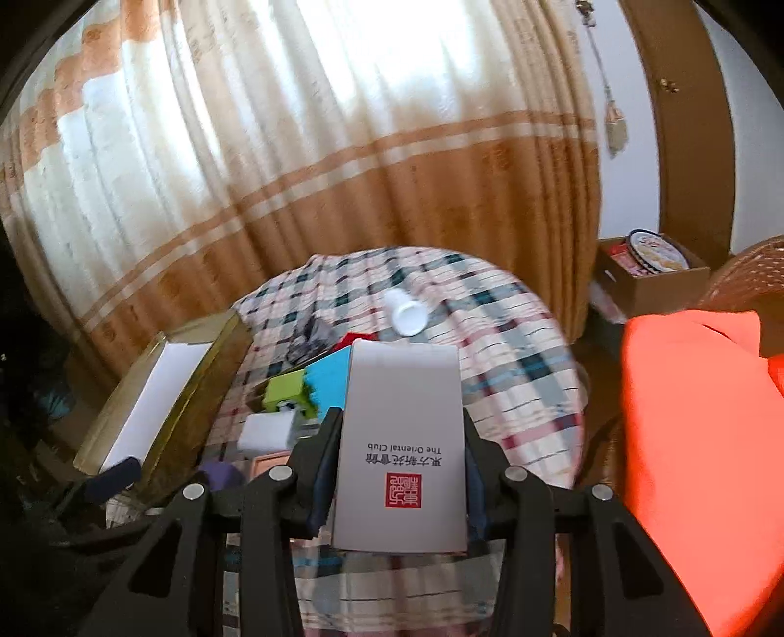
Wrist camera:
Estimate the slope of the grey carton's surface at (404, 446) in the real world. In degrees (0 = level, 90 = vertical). 25 degrees
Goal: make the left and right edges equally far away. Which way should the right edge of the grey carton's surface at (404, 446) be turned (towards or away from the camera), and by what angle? turn it towards the camera by 6 degrees
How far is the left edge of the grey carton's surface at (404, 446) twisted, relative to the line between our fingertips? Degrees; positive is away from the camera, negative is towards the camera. -4
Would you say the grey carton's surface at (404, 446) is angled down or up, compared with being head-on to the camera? up
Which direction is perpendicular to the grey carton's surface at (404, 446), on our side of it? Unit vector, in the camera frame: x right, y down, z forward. (0.06, -0.64, -0.76)
